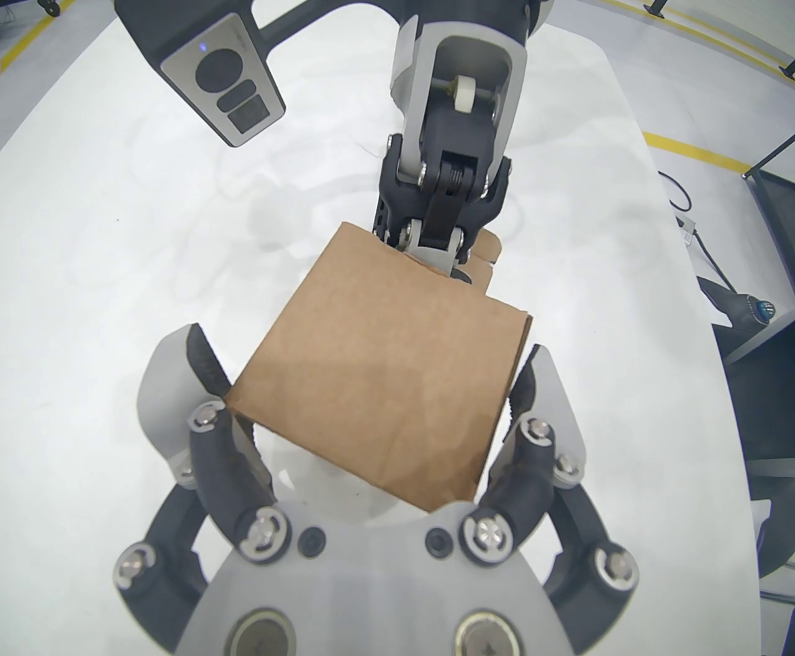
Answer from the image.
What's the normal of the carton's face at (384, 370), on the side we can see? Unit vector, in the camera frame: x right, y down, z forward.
x=0.18, y=-0.33, z=-0.93

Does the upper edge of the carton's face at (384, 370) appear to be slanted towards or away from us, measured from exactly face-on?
away

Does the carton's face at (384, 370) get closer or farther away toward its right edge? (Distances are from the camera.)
farther away

